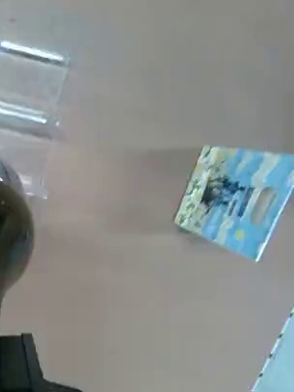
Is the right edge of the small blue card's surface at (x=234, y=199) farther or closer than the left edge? closer
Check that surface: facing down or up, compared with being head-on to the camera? up
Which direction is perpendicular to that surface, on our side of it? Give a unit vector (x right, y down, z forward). [-0.81, -0.23, -0.53]
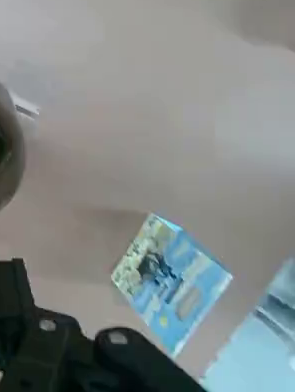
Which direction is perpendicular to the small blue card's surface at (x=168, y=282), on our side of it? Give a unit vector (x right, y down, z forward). [-0.70, -0.34, -0.63]
